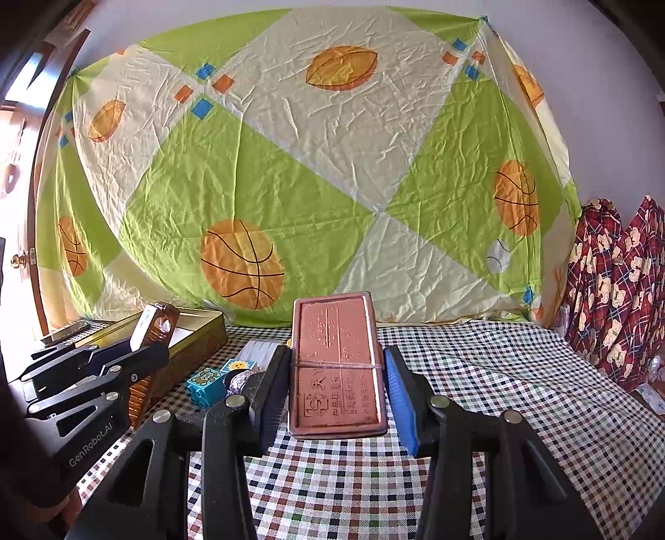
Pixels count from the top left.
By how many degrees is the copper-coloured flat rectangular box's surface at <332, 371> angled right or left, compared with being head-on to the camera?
7 degrees left

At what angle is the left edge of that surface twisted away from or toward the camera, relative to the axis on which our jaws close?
7 degrees away from the camera

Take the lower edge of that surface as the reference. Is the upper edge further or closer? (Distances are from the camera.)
Further

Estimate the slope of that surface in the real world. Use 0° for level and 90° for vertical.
37 degrees

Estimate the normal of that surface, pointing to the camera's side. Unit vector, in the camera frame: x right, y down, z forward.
[-0.12, -0.67, -0.73]

